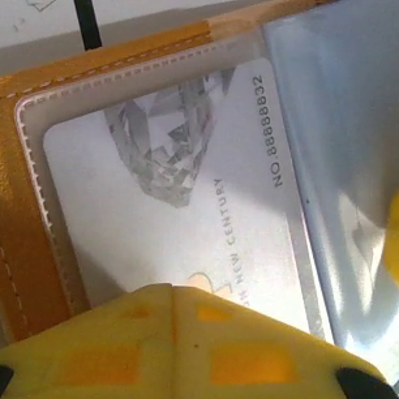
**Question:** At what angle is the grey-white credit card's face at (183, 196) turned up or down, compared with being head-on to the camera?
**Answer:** Down by 9°

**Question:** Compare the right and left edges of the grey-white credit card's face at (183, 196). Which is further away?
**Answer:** The right edge

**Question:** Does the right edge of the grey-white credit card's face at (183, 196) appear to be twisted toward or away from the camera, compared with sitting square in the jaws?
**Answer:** Away from the camera

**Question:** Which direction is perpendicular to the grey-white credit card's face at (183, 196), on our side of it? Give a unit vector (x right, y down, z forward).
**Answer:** [0.61, 0.13, -0.78]

